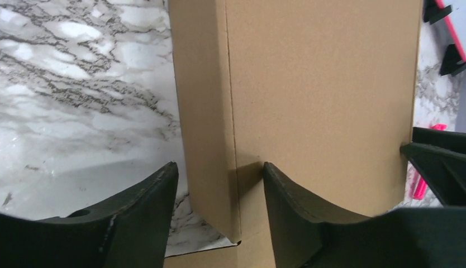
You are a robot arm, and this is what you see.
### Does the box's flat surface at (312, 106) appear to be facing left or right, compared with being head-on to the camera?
Right

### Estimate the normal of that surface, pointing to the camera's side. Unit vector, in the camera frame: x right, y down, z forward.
(0.56, 0.12, -0.82)

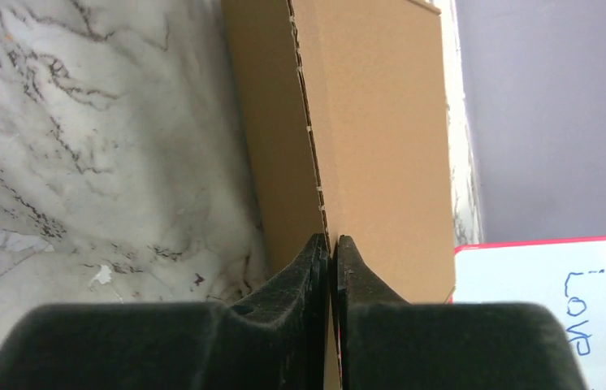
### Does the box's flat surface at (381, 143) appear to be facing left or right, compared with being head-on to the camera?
Right

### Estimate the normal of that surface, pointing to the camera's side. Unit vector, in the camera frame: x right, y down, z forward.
(0.73, 0.03, -0.68)

